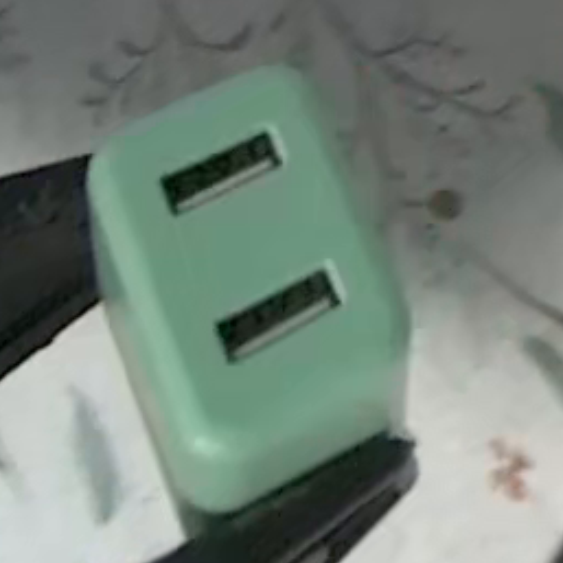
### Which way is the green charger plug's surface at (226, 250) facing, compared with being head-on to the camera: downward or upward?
Up

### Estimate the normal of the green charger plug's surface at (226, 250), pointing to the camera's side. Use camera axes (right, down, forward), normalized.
x=-0.01, y=-0.32, z=-0.95

